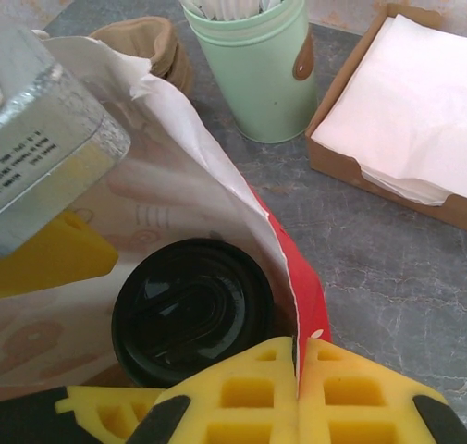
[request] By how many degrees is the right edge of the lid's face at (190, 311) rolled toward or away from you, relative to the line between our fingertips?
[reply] toward me by 4°
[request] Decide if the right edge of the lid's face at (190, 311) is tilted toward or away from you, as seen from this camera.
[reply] toward me
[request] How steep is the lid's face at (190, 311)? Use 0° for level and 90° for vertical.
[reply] 8°
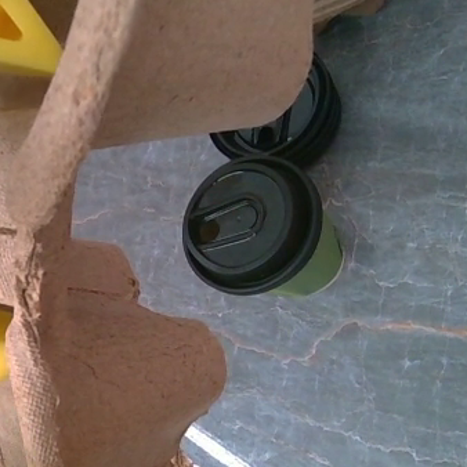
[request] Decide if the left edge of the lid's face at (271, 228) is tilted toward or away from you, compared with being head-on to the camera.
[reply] away from me
